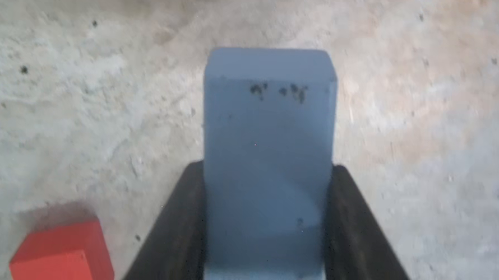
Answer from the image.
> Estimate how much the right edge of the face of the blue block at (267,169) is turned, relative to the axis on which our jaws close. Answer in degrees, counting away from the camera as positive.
-1
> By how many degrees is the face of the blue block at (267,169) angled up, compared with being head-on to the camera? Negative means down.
-34
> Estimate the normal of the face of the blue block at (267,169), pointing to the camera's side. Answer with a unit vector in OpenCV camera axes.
[-0.03, 0.50, -0.86]
